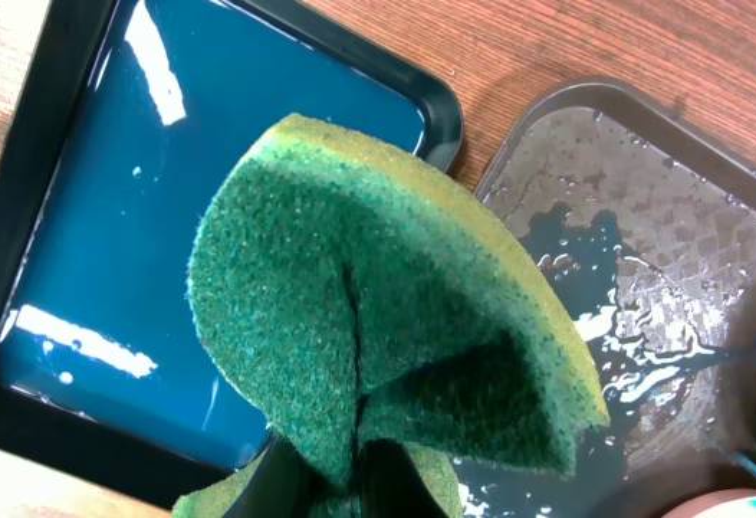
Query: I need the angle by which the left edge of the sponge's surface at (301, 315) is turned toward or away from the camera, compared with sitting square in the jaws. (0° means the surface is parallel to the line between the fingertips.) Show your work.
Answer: Normal (right, down, forward): [0.04, 0.08, -1.00]
Line between the fingertips: [1.00, 0.01, 0.08]
Result: Away by 2°.
